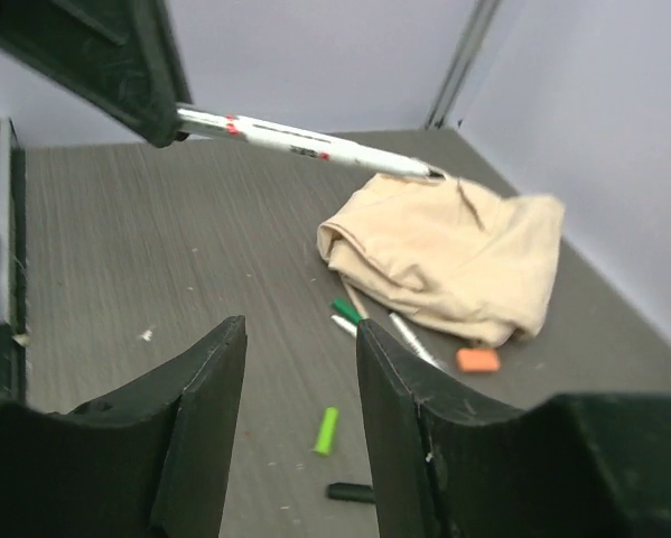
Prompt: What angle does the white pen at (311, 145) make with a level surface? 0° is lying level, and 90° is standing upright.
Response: 2°

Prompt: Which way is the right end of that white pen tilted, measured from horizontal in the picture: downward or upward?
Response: Down

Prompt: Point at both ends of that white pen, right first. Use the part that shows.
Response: (443, 175) and (176, 115)

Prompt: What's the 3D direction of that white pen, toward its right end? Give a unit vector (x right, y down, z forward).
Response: [0.97, 0.22, 0.07]

